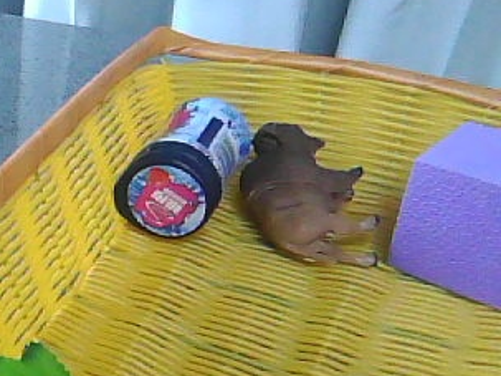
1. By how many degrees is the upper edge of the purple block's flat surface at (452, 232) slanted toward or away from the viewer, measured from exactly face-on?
25 degrees toward.
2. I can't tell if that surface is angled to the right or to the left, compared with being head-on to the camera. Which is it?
Left.
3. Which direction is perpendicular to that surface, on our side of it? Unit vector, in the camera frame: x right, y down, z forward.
(-0.49, 0.37, -0.79)
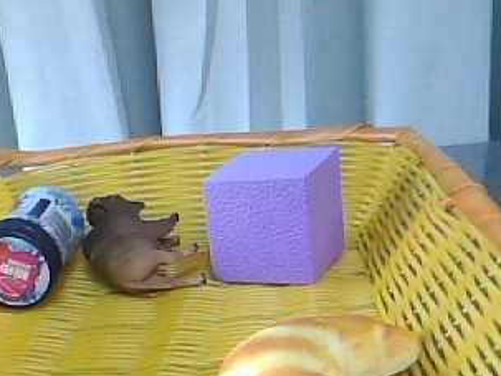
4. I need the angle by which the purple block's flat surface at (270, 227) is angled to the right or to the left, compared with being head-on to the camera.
19 degrees left.
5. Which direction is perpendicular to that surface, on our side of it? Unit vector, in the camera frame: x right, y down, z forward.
(-0.32, 0.30, -0.90)
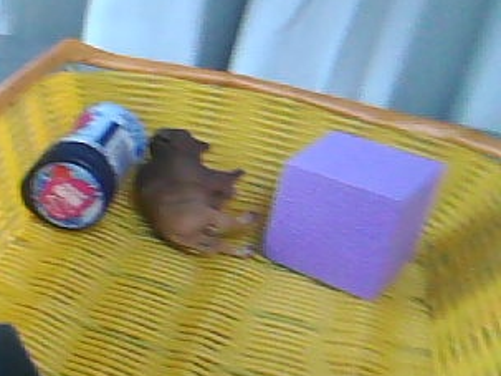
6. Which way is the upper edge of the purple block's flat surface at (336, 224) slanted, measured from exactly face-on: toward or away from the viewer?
Toward.
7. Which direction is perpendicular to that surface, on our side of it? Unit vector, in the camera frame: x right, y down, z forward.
(-0.41, 0.36, -0.84)
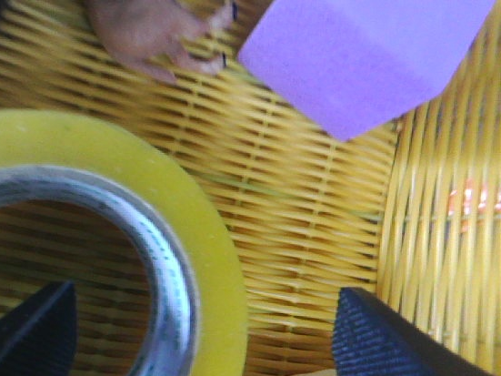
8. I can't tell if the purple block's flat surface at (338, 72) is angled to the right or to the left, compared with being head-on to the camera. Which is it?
Left.
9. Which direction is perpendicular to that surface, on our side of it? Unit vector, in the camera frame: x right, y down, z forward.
(-0.50, 0.82, -0.28)
